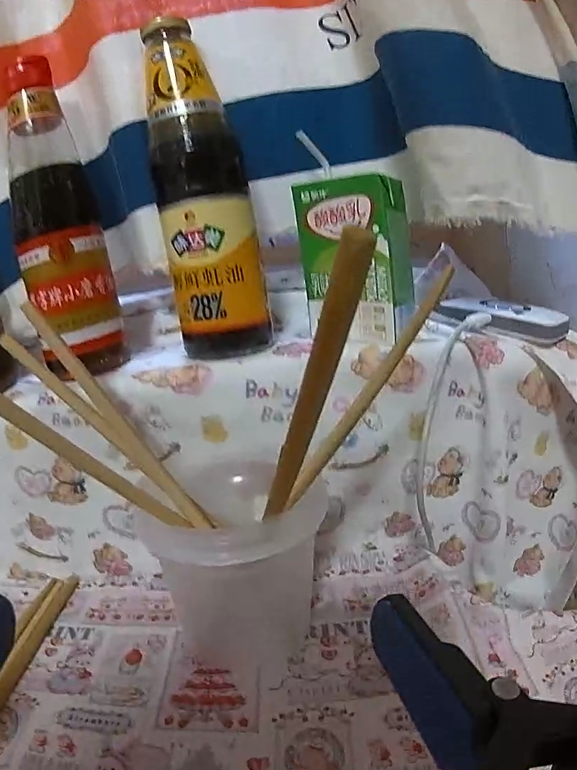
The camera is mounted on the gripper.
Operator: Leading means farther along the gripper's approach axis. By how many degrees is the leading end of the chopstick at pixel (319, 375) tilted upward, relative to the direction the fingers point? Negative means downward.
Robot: -48
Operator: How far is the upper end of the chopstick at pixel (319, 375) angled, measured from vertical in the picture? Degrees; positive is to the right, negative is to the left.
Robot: 18
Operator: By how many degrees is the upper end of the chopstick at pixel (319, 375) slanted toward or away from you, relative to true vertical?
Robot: toward me by 29°
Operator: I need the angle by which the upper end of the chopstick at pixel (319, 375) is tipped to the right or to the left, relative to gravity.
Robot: to the right by 18°
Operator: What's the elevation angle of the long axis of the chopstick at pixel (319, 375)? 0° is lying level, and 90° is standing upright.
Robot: 58°
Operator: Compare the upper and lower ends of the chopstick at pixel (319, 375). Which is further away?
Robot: the lower end
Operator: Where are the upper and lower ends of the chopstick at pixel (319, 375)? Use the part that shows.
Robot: (361, 227) and (268, 521)
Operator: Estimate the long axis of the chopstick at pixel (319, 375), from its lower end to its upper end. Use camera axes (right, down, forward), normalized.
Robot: (0.19, -0.71, -0.68)
